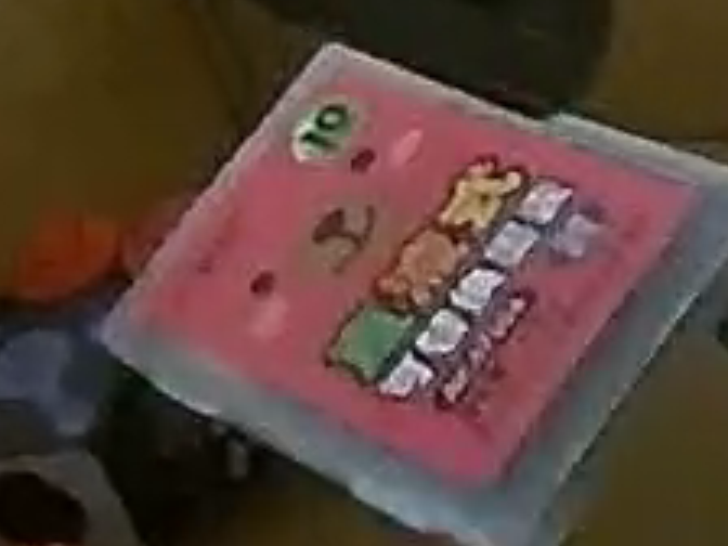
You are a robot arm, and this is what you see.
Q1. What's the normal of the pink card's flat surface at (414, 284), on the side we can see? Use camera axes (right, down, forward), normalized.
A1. [-0.43, -0.50, -0.75]

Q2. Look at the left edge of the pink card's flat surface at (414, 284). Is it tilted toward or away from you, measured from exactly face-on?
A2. away from me

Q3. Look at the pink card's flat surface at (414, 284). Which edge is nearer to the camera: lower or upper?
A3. the lower edge

